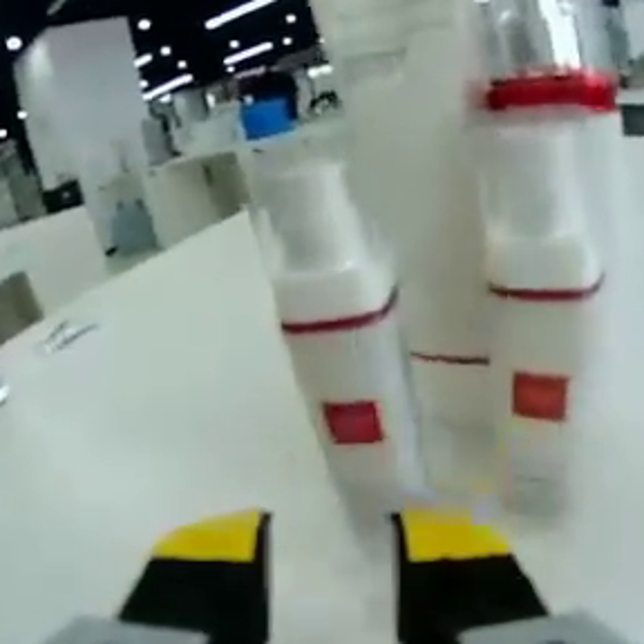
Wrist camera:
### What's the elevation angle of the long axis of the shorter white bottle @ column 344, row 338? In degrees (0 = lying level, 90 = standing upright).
88°

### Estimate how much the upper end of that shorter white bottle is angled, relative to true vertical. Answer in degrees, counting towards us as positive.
-2

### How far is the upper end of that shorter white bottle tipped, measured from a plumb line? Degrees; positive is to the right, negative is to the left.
0

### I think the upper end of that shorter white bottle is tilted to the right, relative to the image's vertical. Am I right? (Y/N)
N

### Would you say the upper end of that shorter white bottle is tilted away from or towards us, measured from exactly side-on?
towards us

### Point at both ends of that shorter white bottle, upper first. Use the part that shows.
column 301, row 163 and column 386, row 512

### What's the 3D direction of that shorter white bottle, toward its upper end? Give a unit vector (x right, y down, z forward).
[-0.23, -0.89, -0.39]

